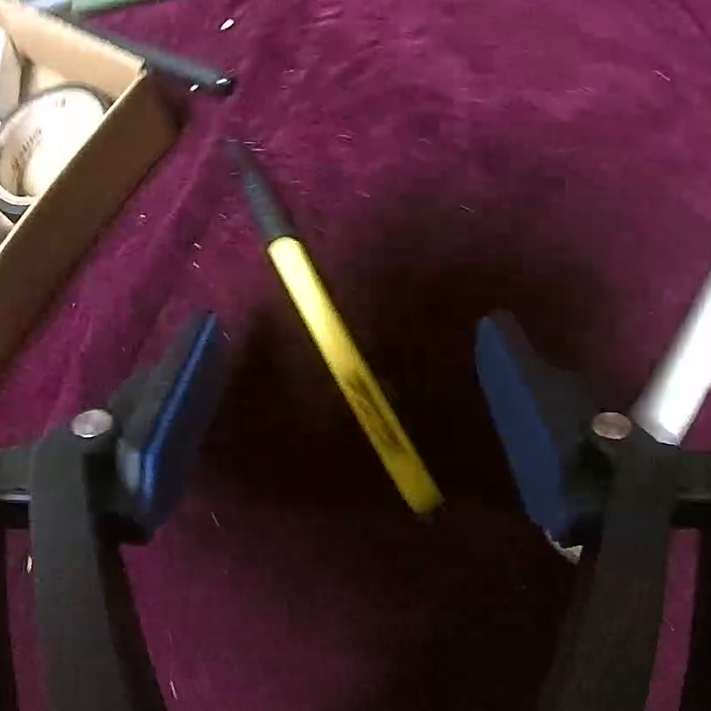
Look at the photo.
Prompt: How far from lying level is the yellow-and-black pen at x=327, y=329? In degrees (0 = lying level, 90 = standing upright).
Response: 2 degrees

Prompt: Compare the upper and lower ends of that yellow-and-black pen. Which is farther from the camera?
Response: Upper

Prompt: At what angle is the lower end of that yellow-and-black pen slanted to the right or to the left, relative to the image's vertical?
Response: 28 degrees right

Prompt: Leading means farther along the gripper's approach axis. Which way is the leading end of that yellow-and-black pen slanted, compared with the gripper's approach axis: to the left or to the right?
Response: Left

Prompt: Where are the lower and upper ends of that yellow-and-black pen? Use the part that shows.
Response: x=429, y=512 and x=232, y=139

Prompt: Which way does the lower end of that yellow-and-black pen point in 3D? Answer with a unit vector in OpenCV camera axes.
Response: x=0.46, y=0.85, z=-0.26

